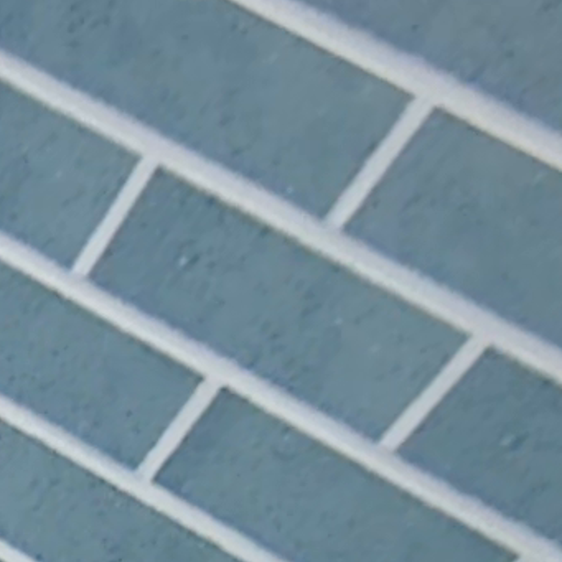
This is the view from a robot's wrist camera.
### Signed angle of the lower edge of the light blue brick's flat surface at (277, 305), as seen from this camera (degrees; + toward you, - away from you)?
-6

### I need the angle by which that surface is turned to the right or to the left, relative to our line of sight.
4° to the right

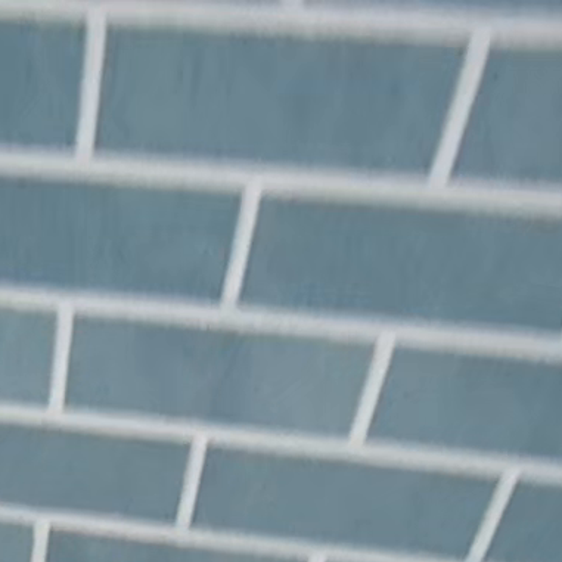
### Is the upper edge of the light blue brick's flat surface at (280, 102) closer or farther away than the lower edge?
Closer

